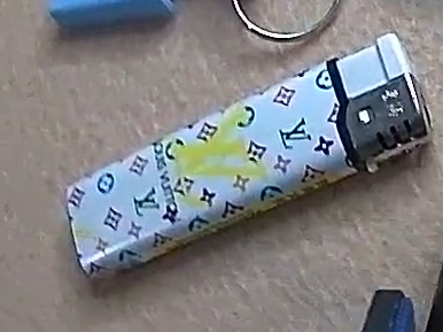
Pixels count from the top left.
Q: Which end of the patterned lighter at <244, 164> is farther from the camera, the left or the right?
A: left
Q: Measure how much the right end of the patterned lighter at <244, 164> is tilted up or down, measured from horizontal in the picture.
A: 24° up
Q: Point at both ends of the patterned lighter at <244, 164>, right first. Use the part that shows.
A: <421, 85> and <69, 245>
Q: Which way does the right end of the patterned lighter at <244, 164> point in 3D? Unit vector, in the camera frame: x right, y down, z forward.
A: (0.86, -0.39, -0.34)
